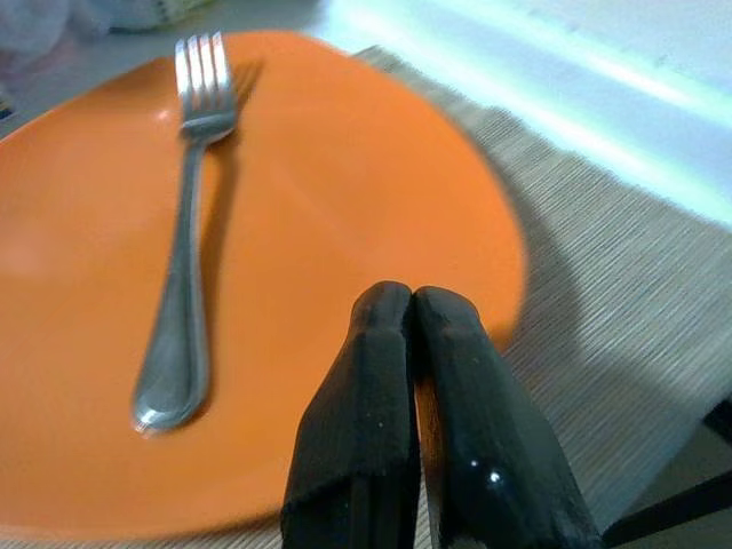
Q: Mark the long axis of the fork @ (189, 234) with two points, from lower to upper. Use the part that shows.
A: (167, 432) and (213, 31)
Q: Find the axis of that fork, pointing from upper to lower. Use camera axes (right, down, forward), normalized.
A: x=0.14, y=0.80, z=-0.59
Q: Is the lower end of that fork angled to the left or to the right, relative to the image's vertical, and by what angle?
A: left by 7 degrees
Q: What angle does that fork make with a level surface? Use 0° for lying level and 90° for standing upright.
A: 2 degrees
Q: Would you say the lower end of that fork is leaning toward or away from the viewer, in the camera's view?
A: toward
